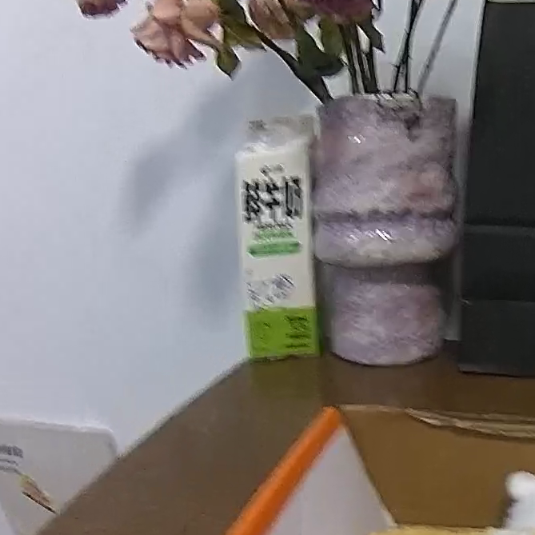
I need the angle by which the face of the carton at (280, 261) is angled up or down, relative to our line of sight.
Down by 8°
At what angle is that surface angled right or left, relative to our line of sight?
Left by 14°
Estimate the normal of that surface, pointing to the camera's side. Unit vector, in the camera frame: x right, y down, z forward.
(-0.27, 0.15, -0.95)
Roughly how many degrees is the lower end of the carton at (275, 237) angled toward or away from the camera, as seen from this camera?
Away by 5°
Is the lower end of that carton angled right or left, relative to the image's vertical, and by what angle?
Right by 2°
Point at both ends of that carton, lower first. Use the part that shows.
(284, 359) and (275, 117)
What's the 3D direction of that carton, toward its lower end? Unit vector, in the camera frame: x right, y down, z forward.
(0.09, 0.99, 0.12)
